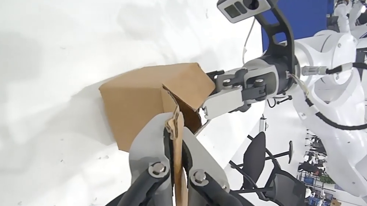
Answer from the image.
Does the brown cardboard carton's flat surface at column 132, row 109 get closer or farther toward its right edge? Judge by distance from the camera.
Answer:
closer
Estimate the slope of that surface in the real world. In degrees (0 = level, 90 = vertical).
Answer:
82°
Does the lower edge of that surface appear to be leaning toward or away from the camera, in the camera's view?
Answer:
away
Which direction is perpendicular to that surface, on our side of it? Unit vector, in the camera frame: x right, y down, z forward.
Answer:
(-0.52, 0.30, -0.80)
